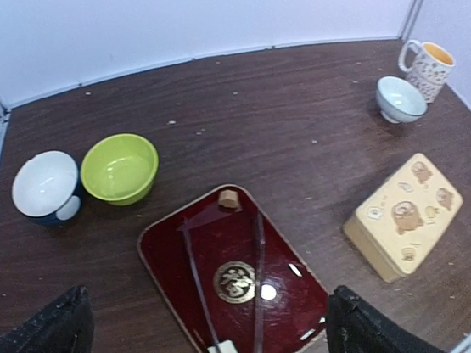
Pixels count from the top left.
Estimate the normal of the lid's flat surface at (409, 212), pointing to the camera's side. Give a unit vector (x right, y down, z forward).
(0.04, -0.53, -0.84)
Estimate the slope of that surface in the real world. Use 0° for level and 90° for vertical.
1°
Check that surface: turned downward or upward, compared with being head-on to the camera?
Up
